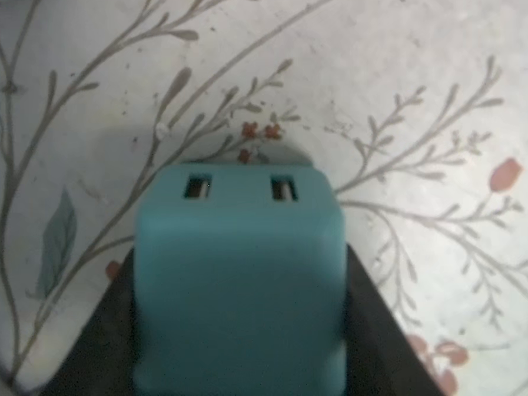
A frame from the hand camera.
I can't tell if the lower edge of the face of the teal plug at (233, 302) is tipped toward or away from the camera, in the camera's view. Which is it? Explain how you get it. Normal (right, down, forward): x=0.04, y=0.38, z=-0.92
Result: away
